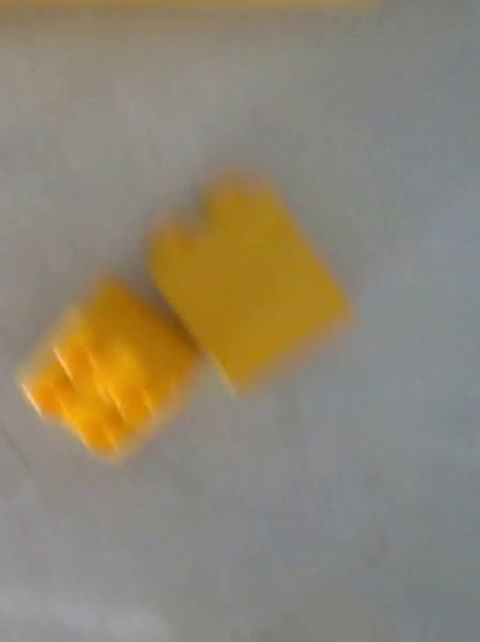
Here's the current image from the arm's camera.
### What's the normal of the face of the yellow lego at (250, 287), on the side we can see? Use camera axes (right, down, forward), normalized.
[0.19, 0.09, -0.98]

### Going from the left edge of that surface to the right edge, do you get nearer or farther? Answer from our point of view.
Farther

